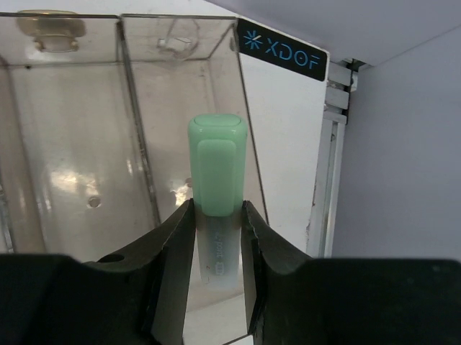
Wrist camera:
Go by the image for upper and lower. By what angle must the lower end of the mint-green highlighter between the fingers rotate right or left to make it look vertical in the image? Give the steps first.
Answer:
Ends: lower x=217, y=289; upper x=219, y=113
Result: turn it right by 1°
